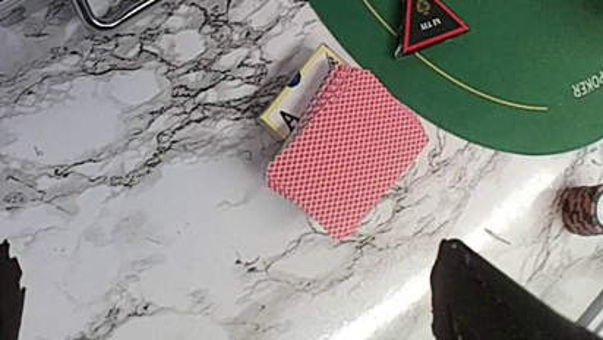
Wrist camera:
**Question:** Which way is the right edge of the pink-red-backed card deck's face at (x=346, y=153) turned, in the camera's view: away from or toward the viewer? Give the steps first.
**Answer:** Normal (right, down, forward): (0.23, -0.03, -0.97)
Result: Away.

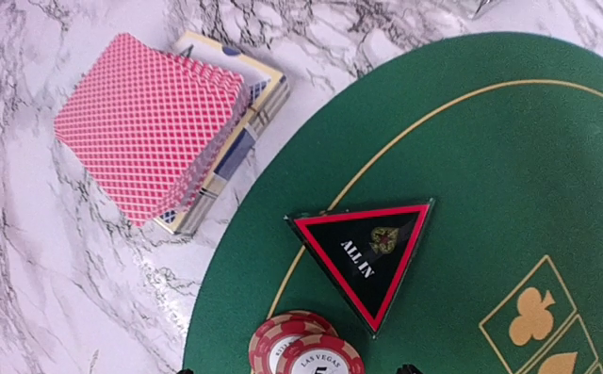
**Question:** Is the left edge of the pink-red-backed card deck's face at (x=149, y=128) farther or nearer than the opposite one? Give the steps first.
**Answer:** Normal (right, down, forward): (-0.08, -0.18, -0.98)
Result: Farther.

